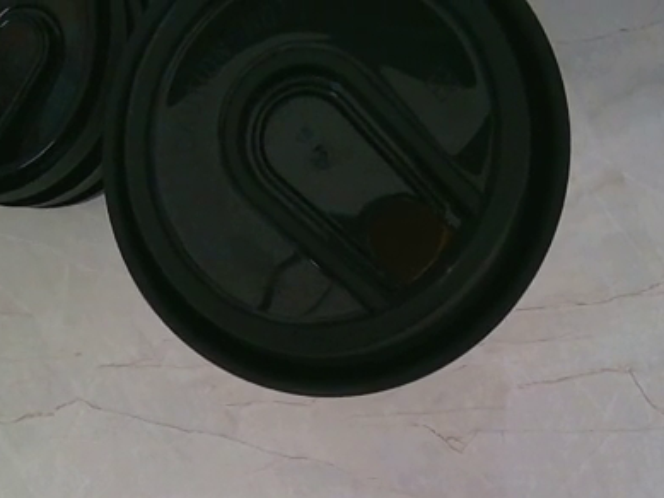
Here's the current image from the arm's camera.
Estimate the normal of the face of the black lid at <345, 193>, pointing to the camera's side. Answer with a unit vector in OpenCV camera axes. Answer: [-0.15, -0.05, -0.99]
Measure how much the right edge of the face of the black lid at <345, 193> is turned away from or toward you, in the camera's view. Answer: 8 degrees toward
